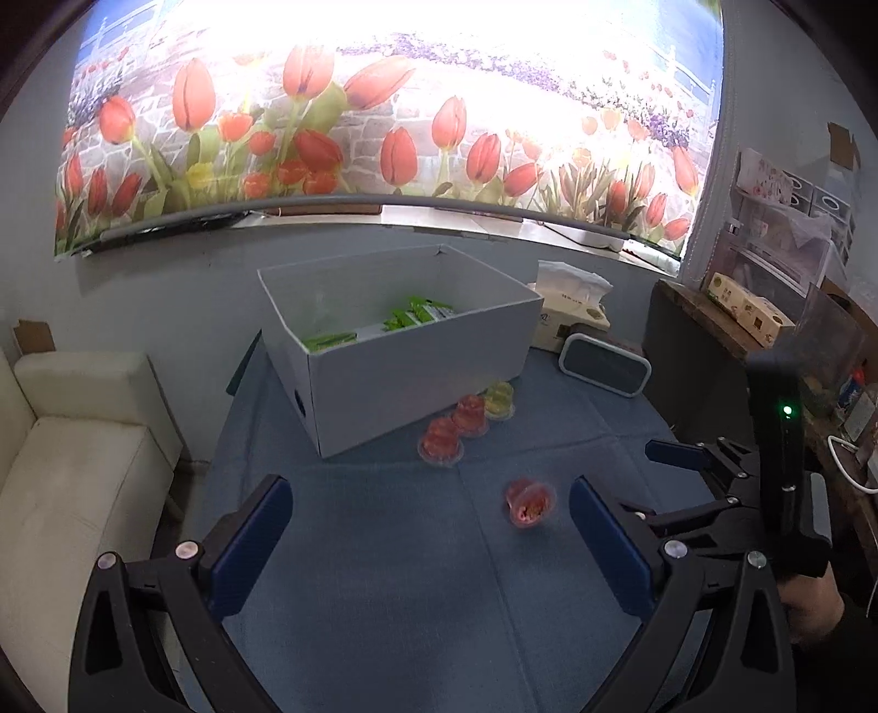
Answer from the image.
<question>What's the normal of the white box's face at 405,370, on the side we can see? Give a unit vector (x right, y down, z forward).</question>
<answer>(0.60, 0.51, -0.61)</answer>
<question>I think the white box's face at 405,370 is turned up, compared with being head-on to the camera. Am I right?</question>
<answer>no</answer>
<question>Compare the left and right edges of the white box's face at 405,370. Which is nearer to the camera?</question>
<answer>left</answer>
